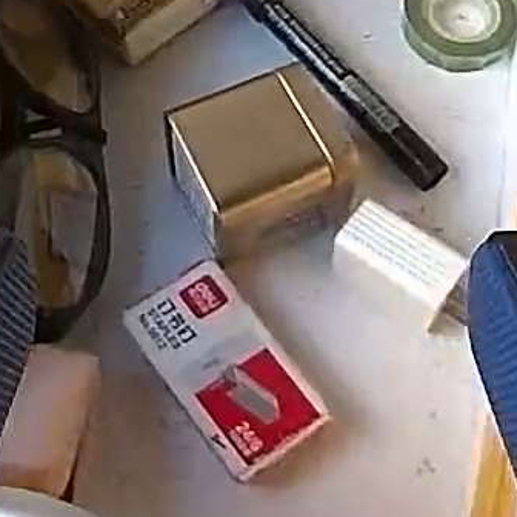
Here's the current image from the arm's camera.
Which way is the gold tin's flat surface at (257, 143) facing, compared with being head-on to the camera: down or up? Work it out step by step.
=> Normal (right, down, forward): [0.03, -0.37, -0.93]
Result: Up
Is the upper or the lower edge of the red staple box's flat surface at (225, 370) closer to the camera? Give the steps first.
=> Normal (right, down, forward): [-0.01, -0.39, -0.92]
Result: Lower
